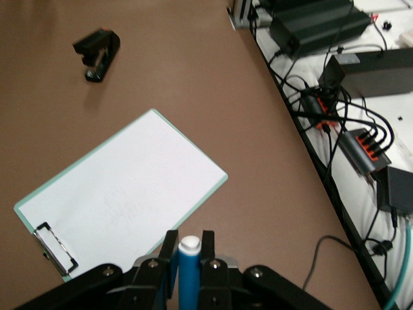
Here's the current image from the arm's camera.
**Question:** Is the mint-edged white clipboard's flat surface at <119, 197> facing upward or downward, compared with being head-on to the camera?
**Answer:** Upward

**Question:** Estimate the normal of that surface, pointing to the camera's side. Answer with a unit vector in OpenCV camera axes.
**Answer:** (0.07, -0.48, -0.88)

